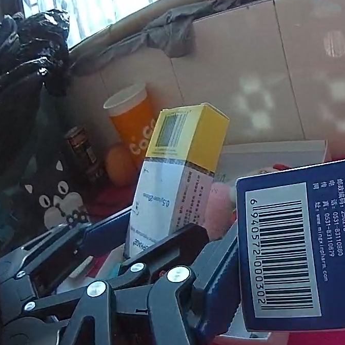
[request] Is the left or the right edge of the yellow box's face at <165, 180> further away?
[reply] the left edge
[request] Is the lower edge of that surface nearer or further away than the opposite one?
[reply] nearer
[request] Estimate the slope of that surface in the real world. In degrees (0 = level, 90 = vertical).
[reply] 36°
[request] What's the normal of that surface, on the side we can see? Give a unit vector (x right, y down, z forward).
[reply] [-0.81, -0.31, -0.50]
